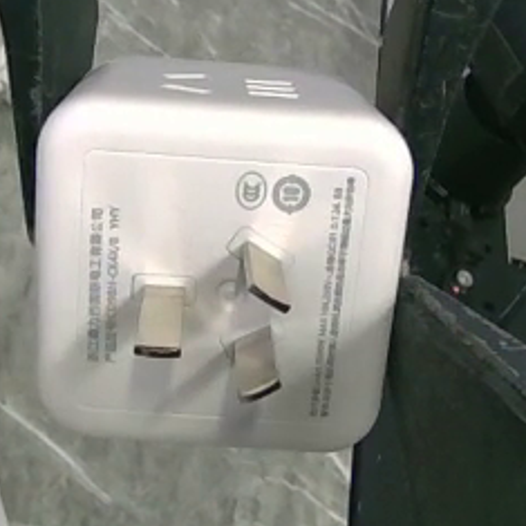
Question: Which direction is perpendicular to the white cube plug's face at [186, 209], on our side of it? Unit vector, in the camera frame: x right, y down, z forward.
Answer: (0.04, 0.33, -0.94)

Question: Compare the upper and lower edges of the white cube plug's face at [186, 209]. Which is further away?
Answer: the lower edge

